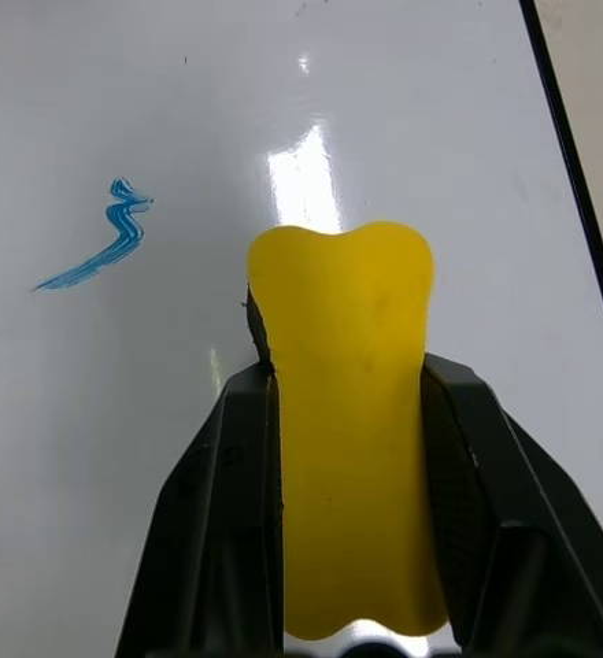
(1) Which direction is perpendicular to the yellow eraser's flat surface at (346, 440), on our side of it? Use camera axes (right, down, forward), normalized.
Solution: x=0.01, y=-0.23, z=-0.97
